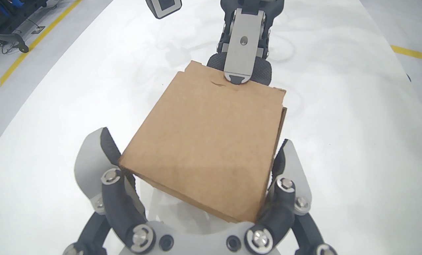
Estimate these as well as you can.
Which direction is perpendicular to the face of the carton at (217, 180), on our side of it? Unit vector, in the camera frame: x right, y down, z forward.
[0.17, -0.39, -0.90]
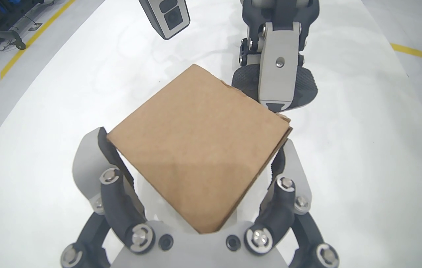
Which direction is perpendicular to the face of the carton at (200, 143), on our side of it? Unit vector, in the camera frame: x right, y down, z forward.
[0.05, -0.42, -0.90]
